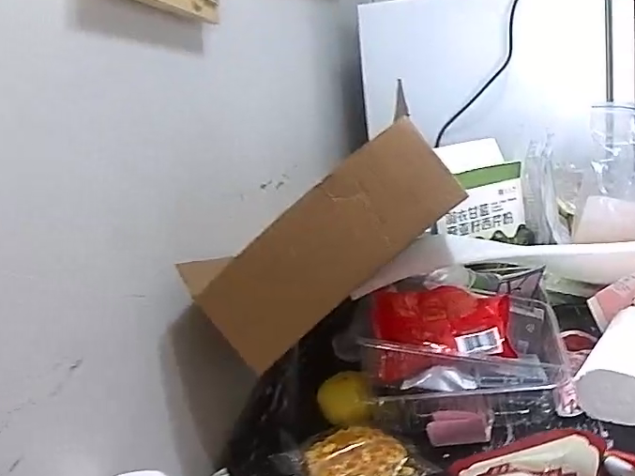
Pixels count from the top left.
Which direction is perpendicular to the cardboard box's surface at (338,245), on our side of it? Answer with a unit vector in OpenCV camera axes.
x=-0.06, y=0.06, z=-1.00
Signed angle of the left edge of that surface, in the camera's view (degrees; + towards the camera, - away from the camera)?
-2
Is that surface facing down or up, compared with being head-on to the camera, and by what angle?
4 degrees down.
